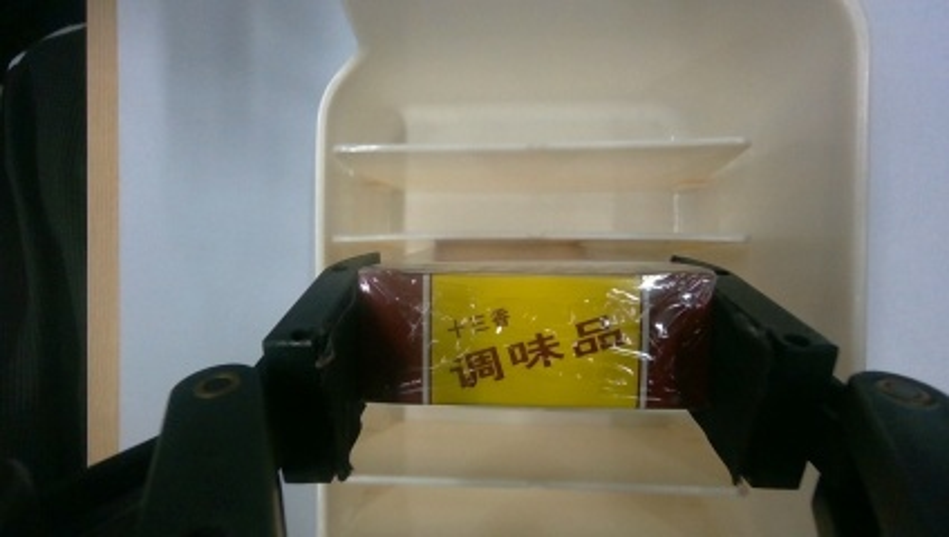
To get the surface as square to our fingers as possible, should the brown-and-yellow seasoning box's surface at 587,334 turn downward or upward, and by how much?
Turn it downward by 8°.
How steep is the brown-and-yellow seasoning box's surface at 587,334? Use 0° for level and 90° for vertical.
10°.
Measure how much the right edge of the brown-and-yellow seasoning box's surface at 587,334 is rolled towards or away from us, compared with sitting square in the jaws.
Away from us by 1°.
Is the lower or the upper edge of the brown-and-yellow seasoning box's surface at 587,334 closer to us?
The upper edge.
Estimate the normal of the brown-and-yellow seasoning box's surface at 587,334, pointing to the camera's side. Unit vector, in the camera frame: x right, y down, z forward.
x=0.02, y=0.17, z=-0.99
